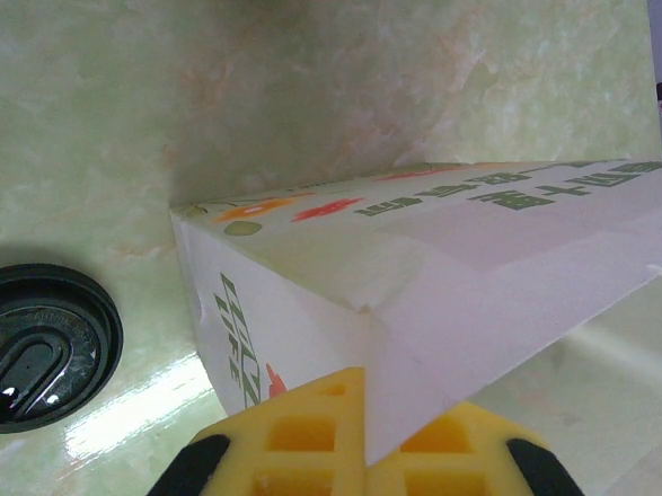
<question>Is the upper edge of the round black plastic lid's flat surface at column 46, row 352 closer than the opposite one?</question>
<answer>Yes.</answer>
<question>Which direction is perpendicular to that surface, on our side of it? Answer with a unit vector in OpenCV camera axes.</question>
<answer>x=0.58, y=0.16, z=-0.80</answer>
